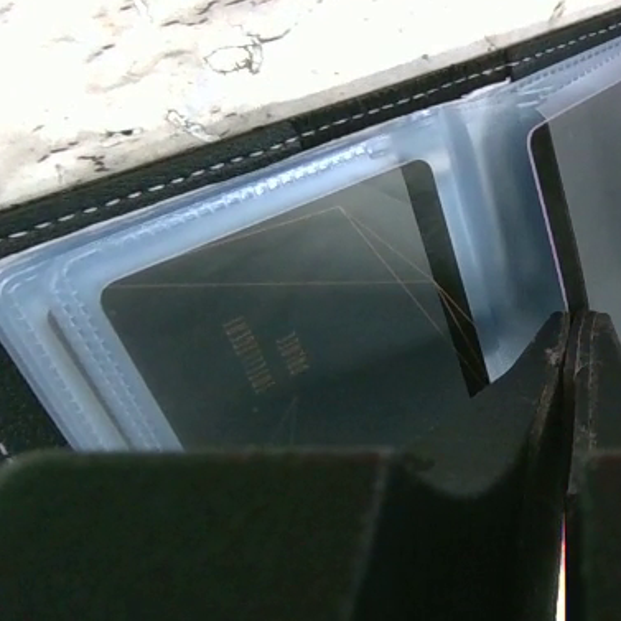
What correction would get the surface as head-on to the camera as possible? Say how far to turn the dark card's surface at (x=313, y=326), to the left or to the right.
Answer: turn it left by 22°
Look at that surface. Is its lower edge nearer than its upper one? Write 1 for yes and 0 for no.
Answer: 0
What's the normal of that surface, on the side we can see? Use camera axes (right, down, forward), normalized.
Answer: [0.35, 0.24, -0.90]
